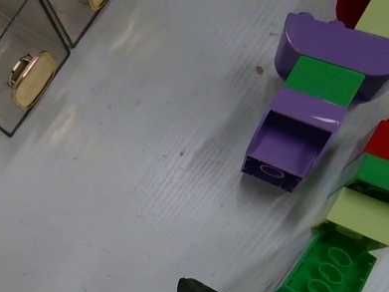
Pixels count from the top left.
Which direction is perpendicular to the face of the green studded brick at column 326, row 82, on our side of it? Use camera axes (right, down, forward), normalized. x=-0.02, y=-0.39, z=-0.92
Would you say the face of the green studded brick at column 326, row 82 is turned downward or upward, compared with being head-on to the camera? Up
